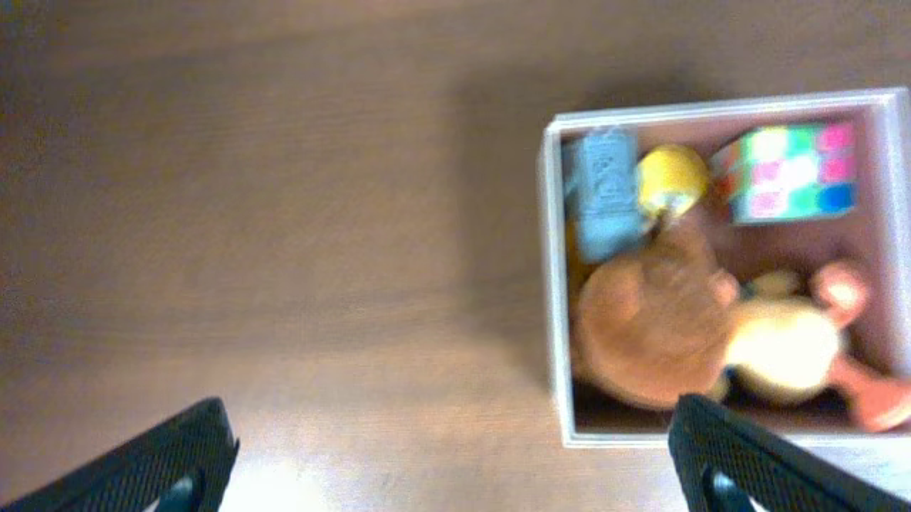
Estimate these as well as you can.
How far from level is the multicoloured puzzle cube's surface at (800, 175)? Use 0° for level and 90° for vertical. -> 2 degrees
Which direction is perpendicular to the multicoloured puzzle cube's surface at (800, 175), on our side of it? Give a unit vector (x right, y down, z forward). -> x=-0.16, y=-0.03, z=-0.99
